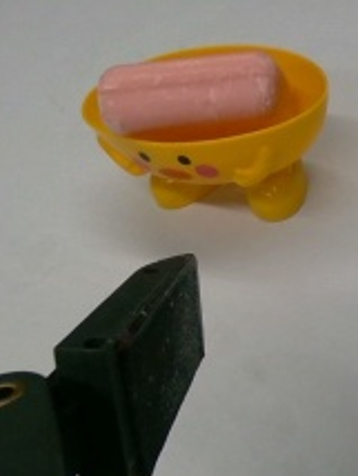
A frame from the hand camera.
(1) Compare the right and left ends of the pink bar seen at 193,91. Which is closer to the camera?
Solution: right
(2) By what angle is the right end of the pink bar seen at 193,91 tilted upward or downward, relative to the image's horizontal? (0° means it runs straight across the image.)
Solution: up by 9 deg
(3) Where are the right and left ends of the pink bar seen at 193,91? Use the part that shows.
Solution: 280,78 and 100,105
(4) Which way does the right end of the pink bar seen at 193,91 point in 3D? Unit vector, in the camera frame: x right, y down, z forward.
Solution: [0.91, -0.11, -0.40]
